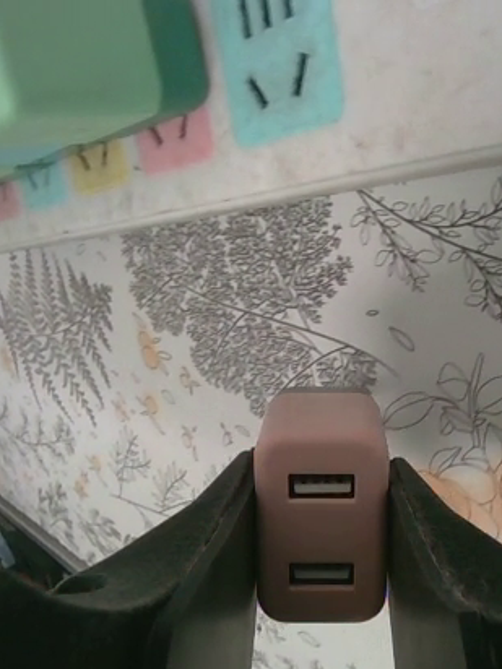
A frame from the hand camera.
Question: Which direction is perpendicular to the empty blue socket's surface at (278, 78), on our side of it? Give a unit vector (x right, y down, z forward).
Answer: x=-0.77, y=0.26, z=-0.59

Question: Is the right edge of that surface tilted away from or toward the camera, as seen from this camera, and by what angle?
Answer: 48° toward.

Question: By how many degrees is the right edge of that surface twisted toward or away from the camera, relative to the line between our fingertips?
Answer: 43° toward.

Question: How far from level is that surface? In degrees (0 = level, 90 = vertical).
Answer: 0°.

